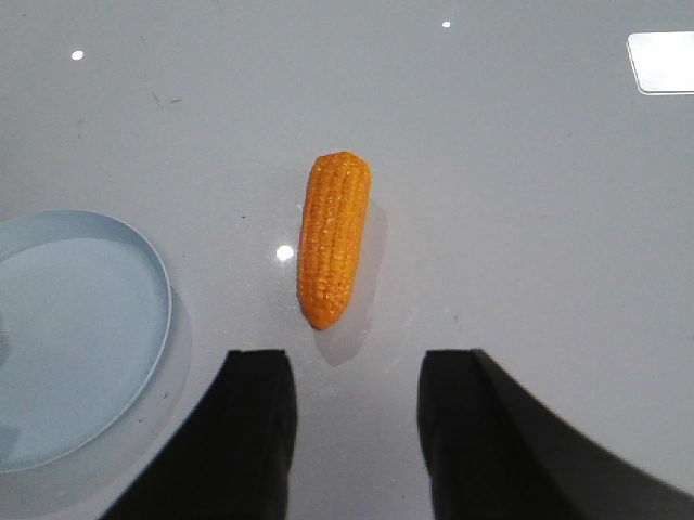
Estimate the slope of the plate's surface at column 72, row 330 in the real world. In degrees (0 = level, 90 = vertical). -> 0 degrees
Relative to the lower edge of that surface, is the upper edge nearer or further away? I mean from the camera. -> Further away
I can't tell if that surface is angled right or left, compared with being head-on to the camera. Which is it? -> Left
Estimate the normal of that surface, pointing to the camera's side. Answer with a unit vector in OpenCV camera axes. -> (-0.10, -0.49, -0.86)
